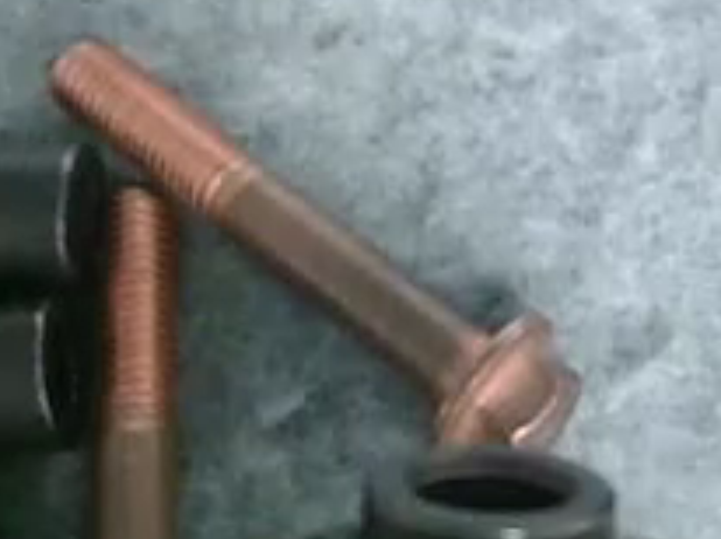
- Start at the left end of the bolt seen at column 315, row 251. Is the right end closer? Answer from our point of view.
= Yes.
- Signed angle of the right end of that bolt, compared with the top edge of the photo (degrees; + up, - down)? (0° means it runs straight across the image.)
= -37
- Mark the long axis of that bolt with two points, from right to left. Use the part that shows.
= column 557, row 435 and column 59, row 57
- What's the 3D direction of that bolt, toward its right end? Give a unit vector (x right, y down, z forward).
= [0.74, 0.57, -0.36]
